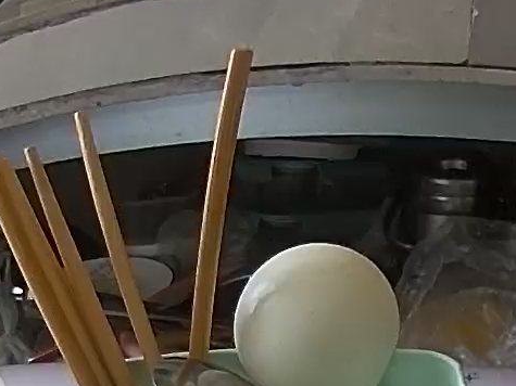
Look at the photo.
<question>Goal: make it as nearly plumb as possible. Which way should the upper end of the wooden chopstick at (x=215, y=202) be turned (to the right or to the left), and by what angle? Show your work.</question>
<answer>Ends: upper (x=242, y=47); lower (x=198, y=359)
Axis, lower to upper (right, down, forward): [0.13, -0.98, -0.13]
Up: [-0.09, -0.97, -0.23]
Result: turn it 13° left</answer>
